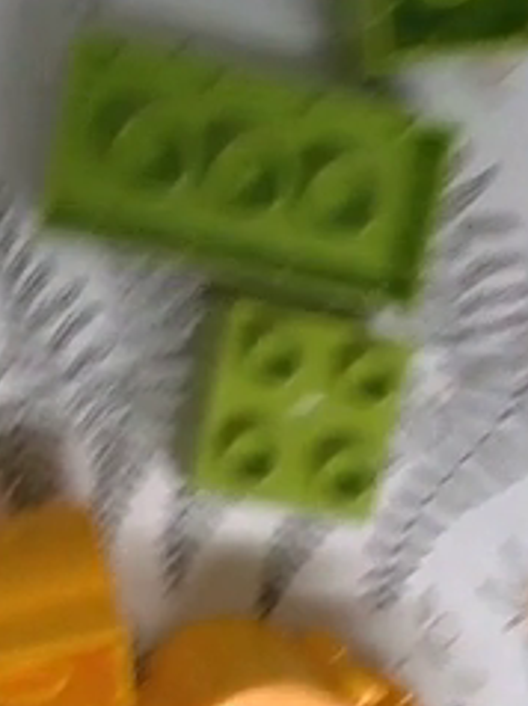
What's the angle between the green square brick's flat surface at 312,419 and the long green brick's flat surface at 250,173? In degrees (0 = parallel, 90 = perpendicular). 3 degrees
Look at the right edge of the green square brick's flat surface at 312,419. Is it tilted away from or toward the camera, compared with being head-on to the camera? Away from the camera
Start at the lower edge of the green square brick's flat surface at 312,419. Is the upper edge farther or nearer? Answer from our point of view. Nearer
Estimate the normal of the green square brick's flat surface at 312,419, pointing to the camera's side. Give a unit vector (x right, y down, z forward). x=0.26, y=0.11, z=-0.96
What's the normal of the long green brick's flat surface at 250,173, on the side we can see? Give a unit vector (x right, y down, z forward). x=0.27, y=0.16, z=-0.95
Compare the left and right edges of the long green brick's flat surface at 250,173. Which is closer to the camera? The left edge
